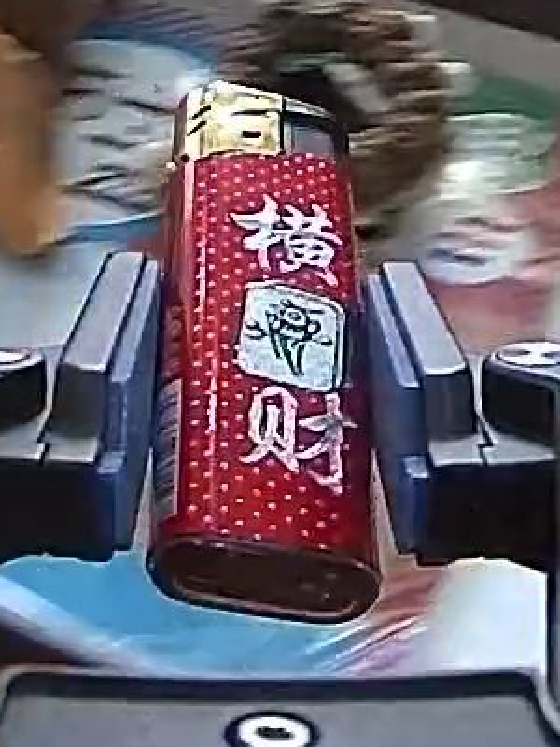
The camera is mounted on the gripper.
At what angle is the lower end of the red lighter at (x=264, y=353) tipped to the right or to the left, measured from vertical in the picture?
2° right

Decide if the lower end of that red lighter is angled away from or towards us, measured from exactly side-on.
towards

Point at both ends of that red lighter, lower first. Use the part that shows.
(x=271, y=624) and (x=257, y=81)

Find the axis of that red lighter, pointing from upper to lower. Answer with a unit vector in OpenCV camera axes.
x=0.03, y=0.78, z=-0.63

